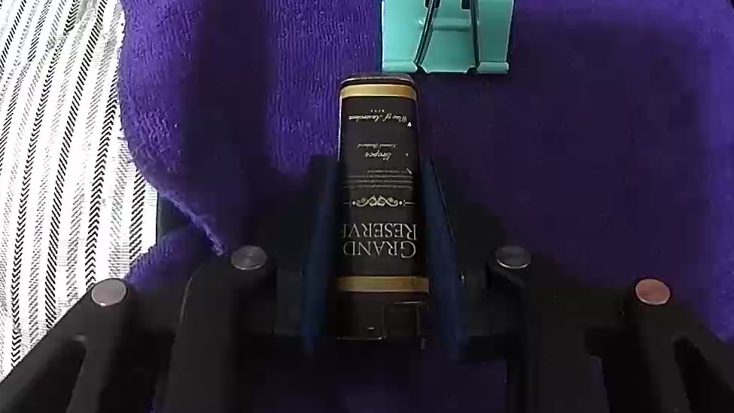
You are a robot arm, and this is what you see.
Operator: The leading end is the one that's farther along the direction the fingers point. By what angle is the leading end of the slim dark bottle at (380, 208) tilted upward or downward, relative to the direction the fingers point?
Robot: Up by 40°
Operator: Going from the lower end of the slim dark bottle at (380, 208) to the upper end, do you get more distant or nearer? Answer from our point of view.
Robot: More distant
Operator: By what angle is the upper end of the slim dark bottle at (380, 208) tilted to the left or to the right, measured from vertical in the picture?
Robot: 0°
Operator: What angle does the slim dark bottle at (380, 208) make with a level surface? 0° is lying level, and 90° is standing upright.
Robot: 1°
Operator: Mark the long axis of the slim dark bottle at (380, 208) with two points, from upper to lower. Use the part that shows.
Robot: (380, 75) and (380, 340)
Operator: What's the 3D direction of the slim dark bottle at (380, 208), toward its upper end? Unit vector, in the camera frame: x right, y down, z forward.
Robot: (0.01, -0.97, 0.26)
